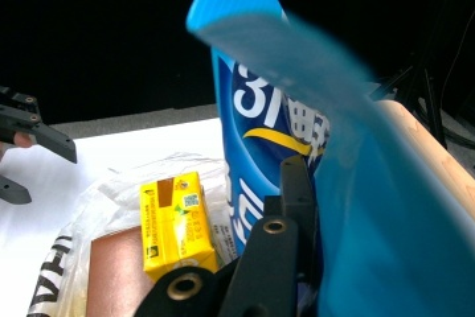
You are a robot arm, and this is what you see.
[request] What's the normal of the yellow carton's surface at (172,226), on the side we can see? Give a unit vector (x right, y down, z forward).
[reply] [-0.11, -0.65, -0.75]
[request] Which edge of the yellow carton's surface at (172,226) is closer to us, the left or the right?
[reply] right
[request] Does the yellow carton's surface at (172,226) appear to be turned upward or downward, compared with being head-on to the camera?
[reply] up
